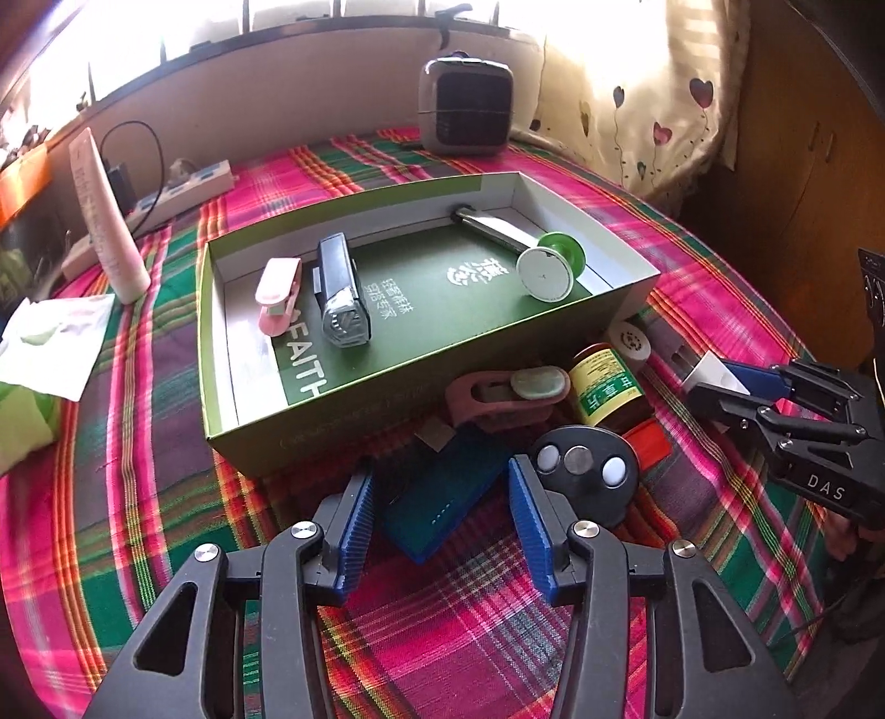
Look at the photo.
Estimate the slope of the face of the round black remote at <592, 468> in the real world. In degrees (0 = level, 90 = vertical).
25 degrees
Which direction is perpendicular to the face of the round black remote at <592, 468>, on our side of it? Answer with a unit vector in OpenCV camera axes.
(-0.25, -0.36, -0.90)
